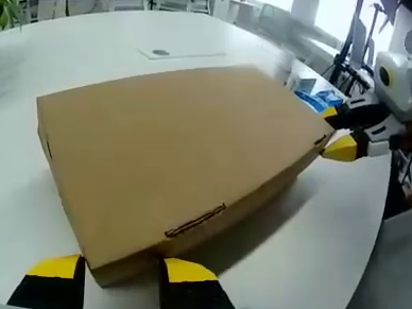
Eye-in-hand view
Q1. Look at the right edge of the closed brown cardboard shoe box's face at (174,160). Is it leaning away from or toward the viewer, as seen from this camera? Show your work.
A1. Normal (right, down, forward): (0.29, -0.67, -0.68)
Result: Away.

